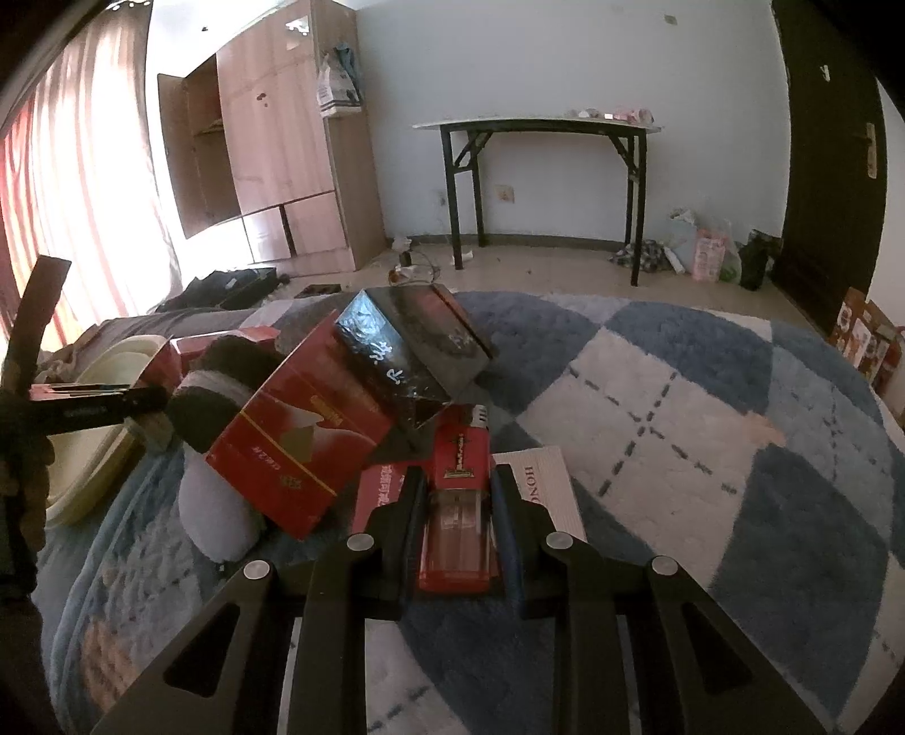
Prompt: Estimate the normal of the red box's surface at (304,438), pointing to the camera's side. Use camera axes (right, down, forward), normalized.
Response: (0.42, -0.11, -0.90)

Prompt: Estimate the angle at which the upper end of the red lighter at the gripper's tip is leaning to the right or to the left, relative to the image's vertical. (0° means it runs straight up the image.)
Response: To the right by 3 deg

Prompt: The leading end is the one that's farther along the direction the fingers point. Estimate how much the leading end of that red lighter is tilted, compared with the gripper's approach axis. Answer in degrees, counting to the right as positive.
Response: 4

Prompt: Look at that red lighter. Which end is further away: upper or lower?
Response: The upper end

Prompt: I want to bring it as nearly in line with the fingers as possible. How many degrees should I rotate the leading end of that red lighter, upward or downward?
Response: Turn it downward by 33 deg

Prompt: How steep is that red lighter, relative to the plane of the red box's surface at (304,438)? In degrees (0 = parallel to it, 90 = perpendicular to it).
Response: 31 deg

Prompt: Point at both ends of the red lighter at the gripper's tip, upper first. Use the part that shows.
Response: (464,404) and (453,594)

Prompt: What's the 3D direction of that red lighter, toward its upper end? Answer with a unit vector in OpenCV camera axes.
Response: (0.06, -0.72, 0.69)

